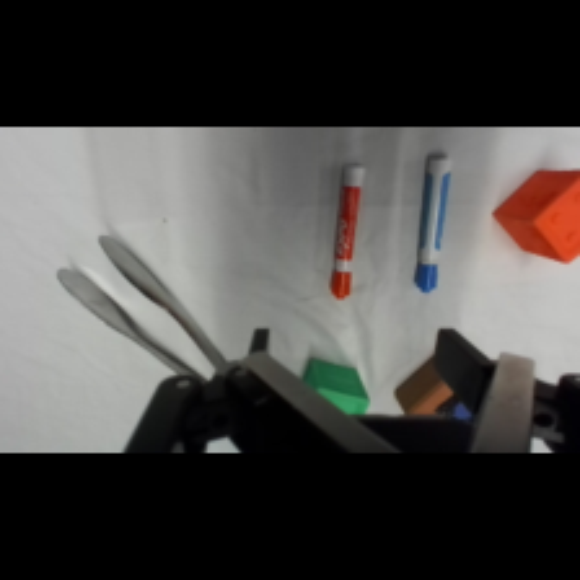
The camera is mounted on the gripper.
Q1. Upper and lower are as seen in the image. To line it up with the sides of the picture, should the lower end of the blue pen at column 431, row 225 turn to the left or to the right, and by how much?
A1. Turn it 7 degrees right.

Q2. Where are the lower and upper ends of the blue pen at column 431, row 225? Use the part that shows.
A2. column 423, row 291 and column 440, row 153

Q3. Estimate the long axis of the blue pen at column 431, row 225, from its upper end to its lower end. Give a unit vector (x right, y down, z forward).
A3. x=0.02, y=0.95, z=0.31

